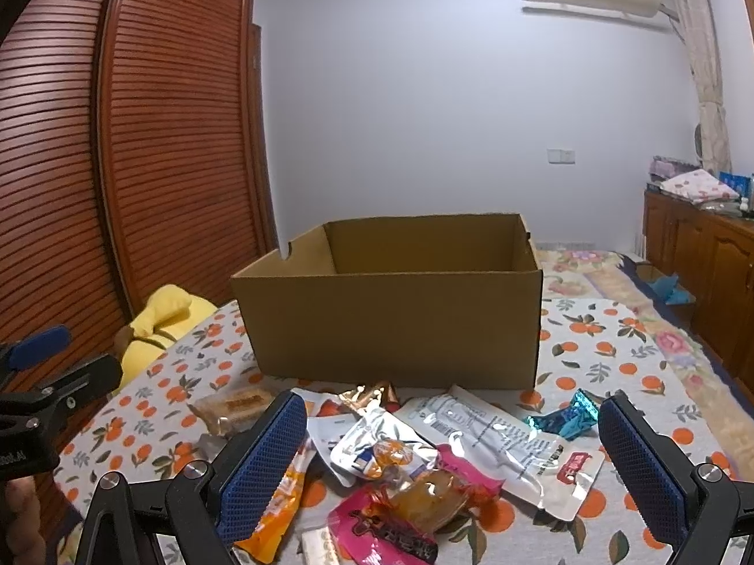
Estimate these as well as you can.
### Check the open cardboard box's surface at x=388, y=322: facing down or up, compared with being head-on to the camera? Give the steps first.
Normal (right, down, forward): [-0.29, 0.41, -0.86]
Result: down

